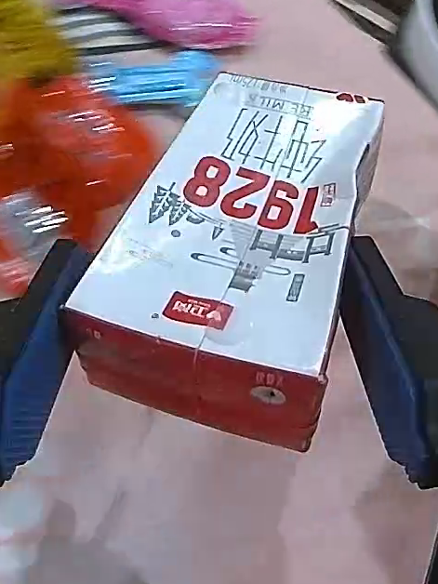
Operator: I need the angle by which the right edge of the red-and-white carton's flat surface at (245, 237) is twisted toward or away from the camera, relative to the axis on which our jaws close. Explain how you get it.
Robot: Normal (right, down, forward): [0.00, -0.59, -0.81]
Line between the fingertips: [1.00, 0.00, 0.03]
Result: 2 degrees toward the camera
